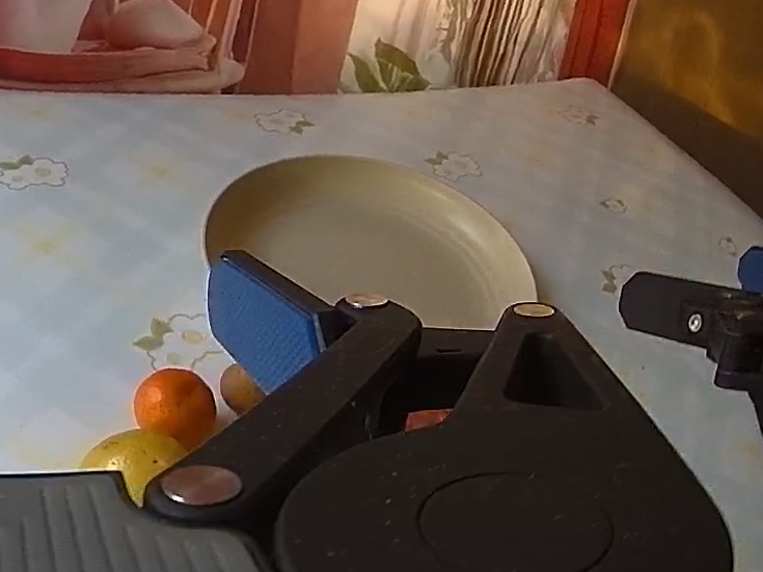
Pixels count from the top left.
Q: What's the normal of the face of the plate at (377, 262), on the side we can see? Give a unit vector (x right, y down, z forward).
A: [0.30, -0.71, -0.64]
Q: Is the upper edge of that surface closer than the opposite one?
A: no
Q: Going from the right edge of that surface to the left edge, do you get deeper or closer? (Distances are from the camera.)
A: closer
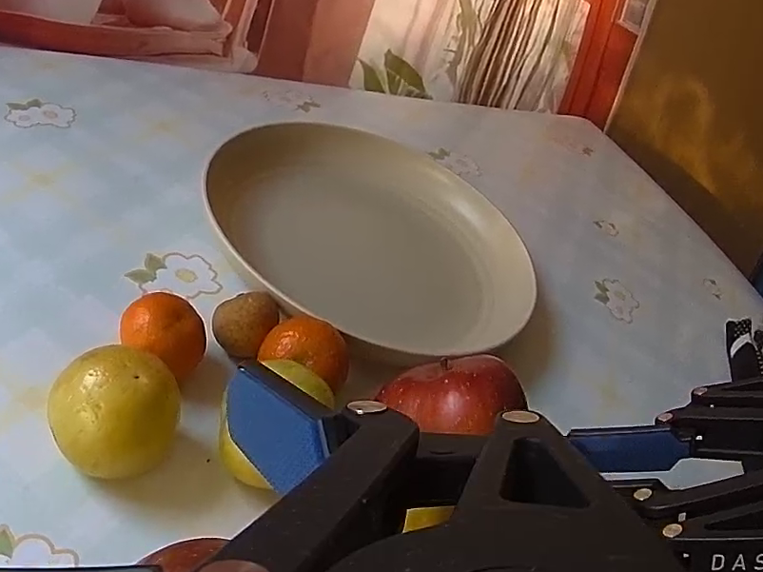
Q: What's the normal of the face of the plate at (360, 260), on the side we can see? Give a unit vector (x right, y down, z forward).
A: [0.37, -0.72, -0.59]
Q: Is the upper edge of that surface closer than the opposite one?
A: no
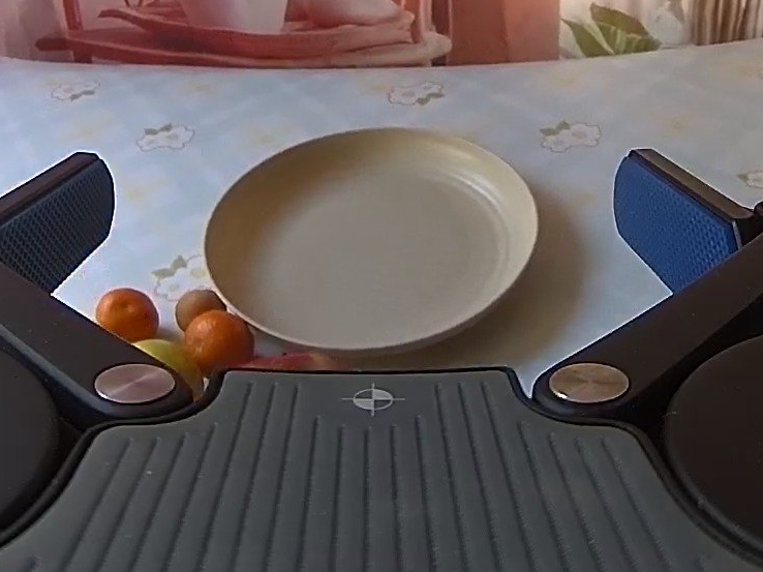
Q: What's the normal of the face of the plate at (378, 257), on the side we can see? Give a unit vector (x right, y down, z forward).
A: [-0.09, -0.68, -0.73]
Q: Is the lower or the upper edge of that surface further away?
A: upper
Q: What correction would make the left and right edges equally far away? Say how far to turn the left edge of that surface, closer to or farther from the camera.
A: turn it 8 degrees closer to the camera
